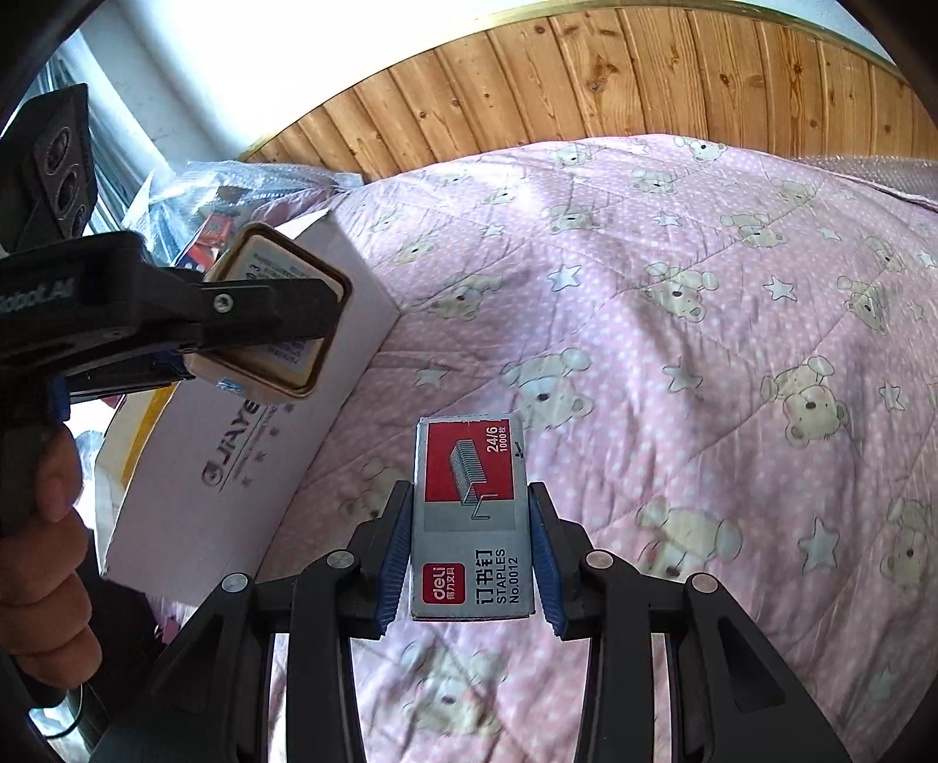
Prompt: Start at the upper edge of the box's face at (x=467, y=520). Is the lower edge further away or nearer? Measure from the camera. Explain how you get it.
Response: Normal (right, down, forward): (-0.10, -0.57, -0.81)
Result: nearer

